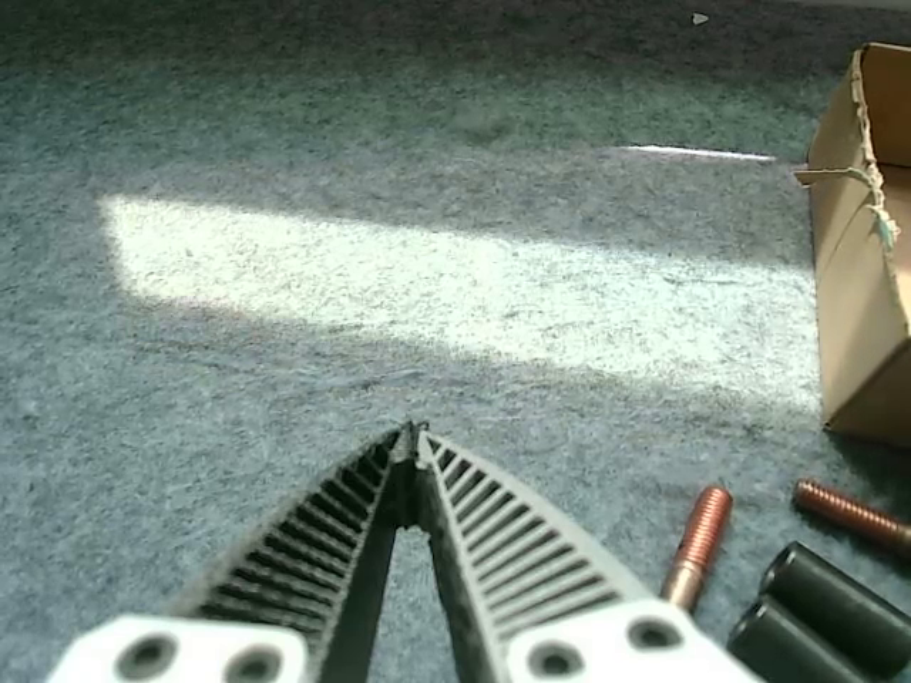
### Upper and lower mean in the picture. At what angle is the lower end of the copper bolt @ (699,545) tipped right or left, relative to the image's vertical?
left by 21 deg

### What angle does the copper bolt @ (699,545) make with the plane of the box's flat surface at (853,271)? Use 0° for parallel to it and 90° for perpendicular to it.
17 deg

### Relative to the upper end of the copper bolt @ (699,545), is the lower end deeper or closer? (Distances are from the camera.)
closer

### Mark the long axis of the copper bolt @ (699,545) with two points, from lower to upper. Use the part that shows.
(676,604) and (721,488)

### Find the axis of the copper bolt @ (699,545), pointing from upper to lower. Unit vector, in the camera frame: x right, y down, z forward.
x=-0.53, y=0.63, z=-0.57

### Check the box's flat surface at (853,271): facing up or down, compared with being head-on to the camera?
up

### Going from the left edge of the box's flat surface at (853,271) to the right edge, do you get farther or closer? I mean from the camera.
closer

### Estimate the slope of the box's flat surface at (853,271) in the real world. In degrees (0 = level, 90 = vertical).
88 deg

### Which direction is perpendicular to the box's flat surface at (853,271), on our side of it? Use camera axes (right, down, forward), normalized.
x=-0.96, y=-0.18, z=0.19

